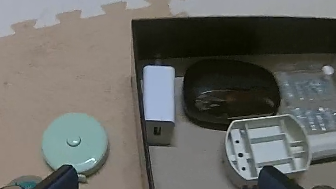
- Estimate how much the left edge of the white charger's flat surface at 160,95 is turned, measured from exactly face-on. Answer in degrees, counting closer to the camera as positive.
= 5
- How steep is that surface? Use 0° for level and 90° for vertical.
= 2°
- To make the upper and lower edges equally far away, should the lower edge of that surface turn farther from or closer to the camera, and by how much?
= Turn it 32° farther from the camera
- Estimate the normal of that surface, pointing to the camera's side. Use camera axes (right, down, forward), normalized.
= (0.10, -0.53, -0.84)
